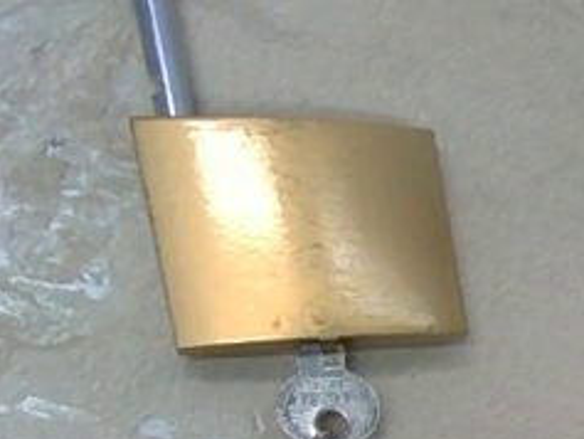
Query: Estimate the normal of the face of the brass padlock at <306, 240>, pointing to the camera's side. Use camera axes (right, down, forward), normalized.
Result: x=0.09, y=-0.28, z=-0.96
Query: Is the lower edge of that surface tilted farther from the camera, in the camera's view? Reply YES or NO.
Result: NO
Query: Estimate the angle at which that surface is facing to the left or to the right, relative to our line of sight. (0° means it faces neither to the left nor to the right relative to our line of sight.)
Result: 6° right
